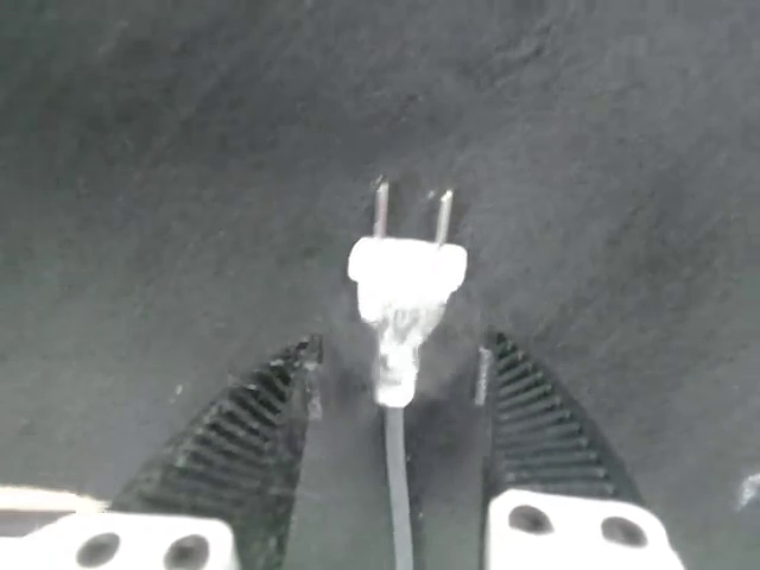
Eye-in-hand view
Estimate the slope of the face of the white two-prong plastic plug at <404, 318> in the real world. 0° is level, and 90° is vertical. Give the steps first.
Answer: Normal (right, down, forward): [0.06, 0.44, -0.89]
Up: [0.05, 0.40, -0.92]
Result: 3 degrees.
